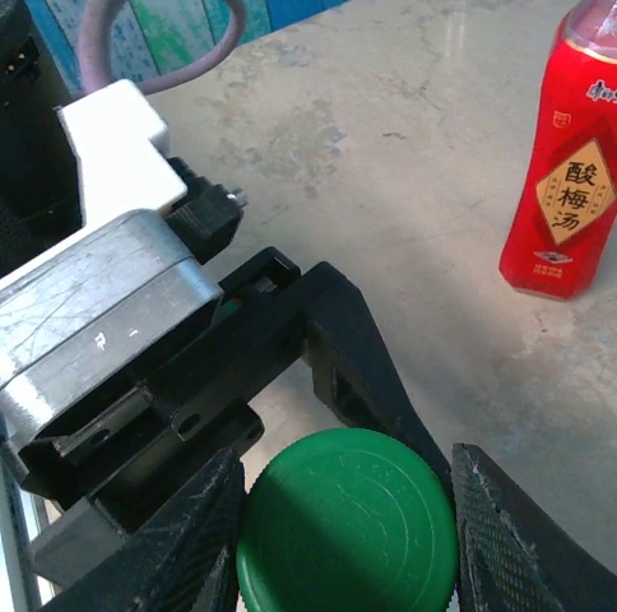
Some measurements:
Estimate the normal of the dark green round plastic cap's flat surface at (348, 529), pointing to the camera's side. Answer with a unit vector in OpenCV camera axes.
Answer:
(-0.03, -0.49, -0.87)
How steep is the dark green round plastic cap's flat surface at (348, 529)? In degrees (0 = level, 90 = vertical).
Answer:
9°
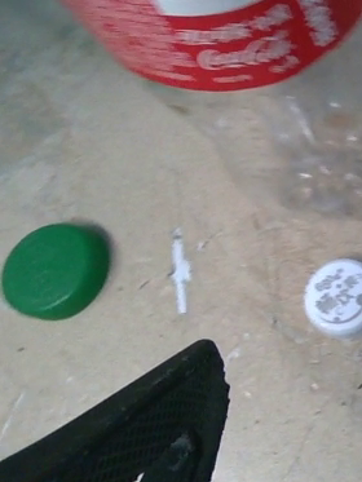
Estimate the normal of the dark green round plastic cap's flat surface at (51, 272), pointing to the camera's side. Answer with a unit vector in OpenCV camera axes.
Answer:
(-0.40, -0.30, -0.87)
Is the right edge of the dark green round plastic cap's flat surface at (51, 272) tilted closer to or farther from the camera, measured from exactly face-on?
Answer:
closer
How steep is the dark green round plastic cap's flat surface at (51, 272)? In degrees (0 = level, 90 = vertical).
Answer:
5°
